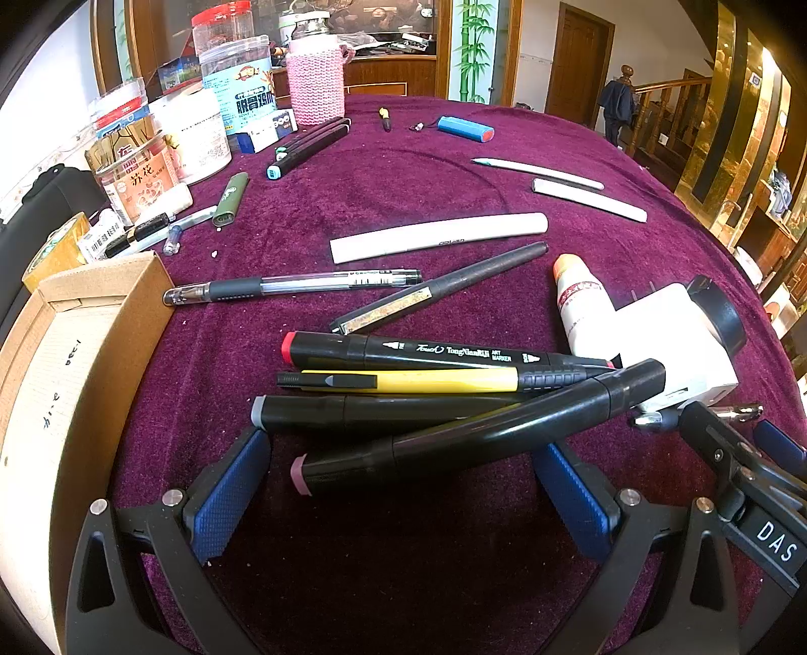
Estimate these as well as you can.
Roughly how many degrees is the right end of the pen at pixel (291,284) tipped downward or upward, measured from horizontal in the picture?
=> 5° up.
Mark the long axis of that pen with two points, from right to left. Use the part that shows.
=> (421,277) and (163,299)
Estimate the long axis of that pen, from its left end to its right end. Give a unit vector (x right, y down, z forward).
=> [0.99, -0.06, 0.16]
